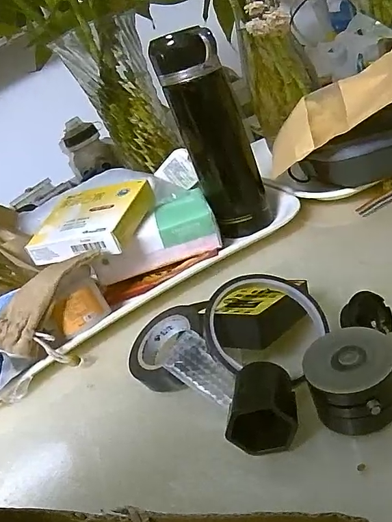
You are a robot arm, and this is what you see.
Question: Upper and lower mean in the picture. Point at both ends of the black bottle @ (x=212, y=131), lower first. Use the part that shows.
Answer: (x=249, y=234) and (x=173, y=32)

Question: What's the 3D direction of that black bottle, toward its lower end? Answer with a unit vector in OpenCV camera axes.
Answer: x=0.35, y=0.83, z=0.43

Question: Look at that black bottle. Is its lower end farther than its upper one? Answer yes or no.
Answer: Yes.

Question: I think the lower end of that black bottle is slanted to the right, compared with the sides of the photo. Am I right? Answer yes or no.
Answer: Yes.

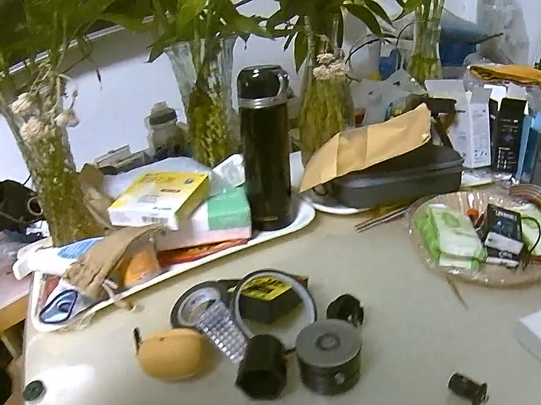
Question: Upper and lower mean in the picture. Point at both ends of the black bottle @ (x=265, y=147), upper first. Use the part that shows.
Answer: (x=261, y=65) and (x=272, y=229)

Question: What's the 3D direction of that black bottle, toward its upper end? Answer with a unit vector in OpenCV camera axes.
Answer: x=-0.09, y=-0.91, z=-0.41

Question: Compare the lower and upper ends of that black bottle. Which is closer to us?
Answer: The upper end.

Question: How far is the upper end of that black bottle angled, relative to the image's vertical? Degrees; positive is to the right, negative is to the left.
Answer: -4

